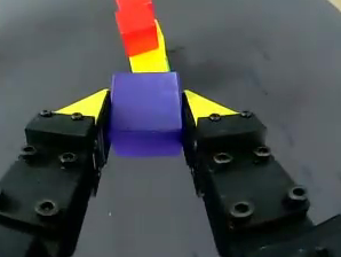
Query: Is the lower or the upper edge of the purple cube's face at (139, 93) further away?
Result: Upper
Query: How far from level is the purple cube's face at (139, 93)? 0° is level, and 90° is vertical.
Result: 10°
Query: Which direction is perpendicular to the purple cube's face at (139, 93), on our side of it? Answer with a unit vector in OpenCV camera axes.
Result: [0.01, -0.53, -0.85]
